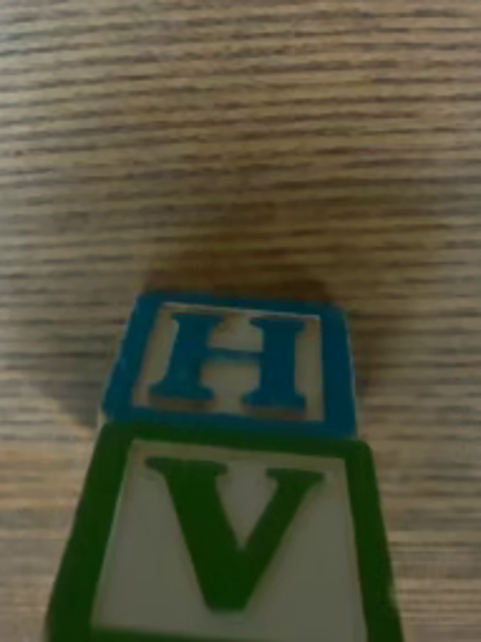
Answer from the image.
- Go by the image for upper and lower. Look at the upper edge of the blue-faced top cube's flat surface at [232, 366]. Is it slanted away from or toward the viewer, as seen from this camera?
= away
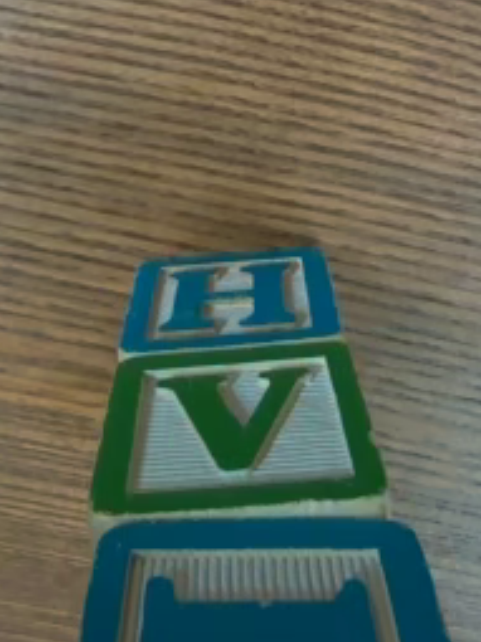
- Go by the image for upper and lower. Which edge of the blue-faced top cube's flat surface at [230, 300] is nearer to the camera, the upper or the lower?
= lower
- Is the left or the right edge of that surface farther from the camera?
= left
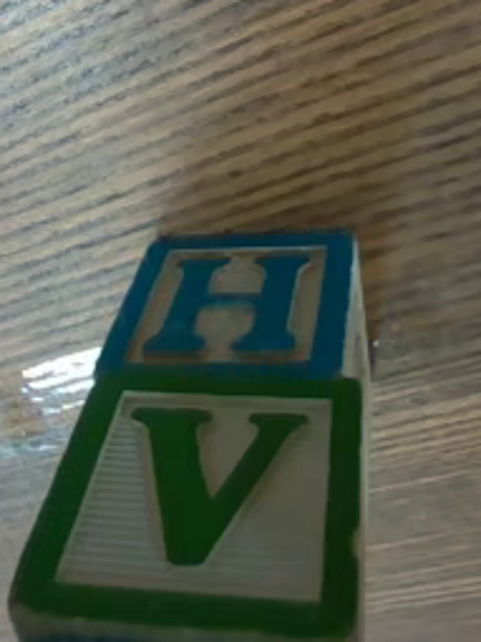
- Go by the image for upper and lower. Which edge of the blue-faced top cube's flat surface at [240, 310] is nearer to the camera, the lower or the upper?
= lower
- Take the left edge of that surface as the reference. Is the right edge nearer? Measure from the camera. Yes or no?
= yes
